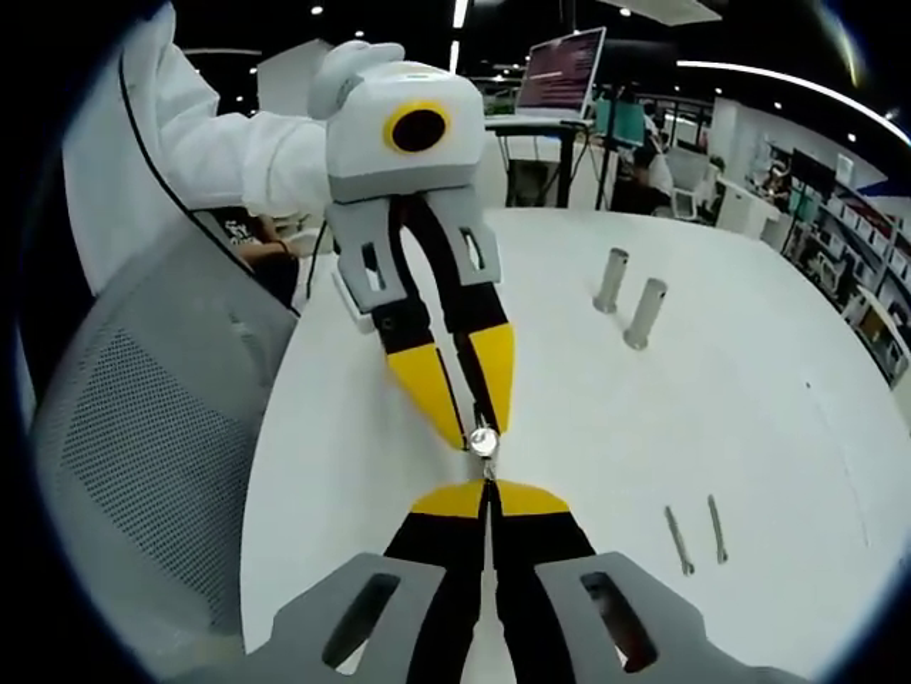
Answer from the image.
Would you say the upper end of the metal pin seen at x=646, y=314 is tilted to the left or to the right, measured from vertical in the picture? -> Right.
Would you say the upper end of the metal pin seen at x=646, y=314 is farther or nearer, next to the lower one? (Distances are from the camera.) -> Nearer.
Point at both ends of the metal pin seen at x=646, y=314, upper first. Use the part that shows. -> x=659, y=281 and x=631, y=347
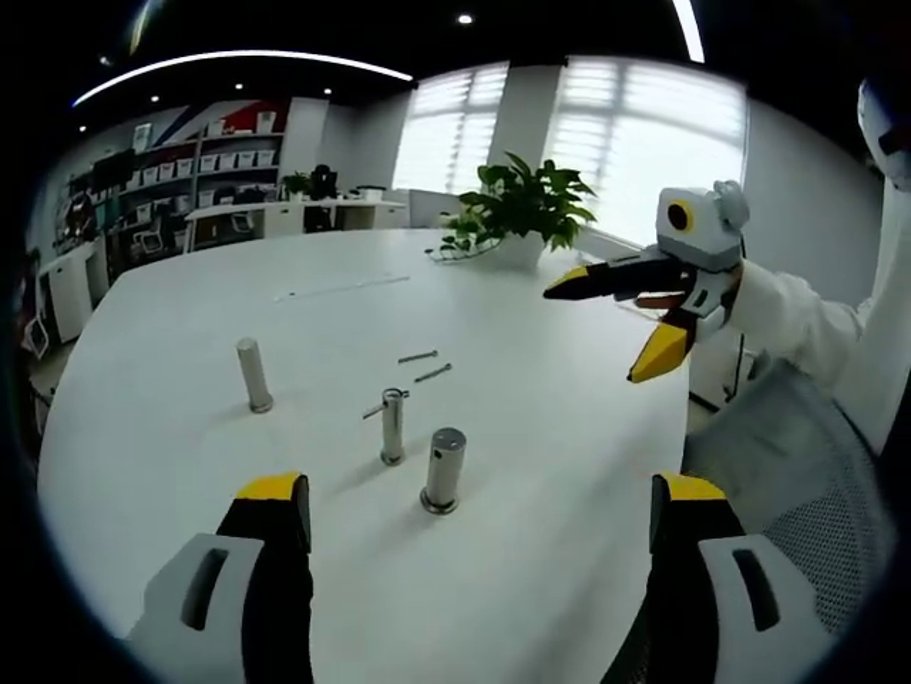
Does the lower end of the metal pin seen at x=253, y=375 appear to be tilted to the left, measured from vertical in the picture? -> No.
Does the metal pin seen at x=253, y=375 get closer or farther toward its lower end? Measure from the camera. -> Farther.
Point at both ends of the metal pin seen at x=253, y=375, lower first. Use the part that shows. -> x=264, y=412 and x=245, y=338
